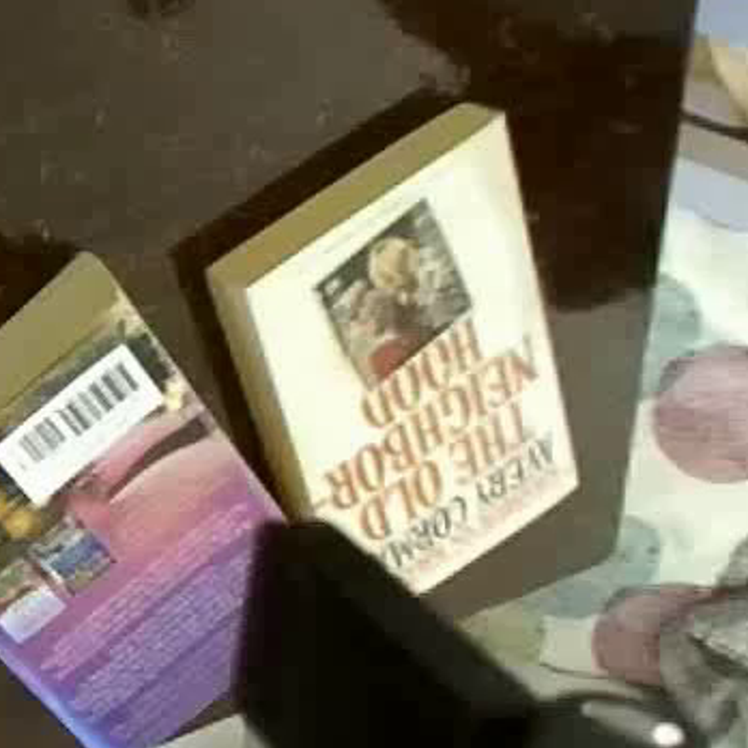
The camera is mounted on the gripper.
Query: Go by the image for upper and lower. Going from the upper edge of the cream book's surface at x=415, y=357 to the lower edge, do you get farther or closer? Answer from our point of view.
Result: Farther.
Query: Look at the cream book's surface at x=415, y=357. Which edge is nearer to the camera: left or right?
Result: Left.
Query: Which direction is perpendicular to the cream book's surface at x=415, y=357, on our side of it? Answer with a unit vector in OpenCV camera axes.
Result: x=0.67, y=0.35, z=-0.66
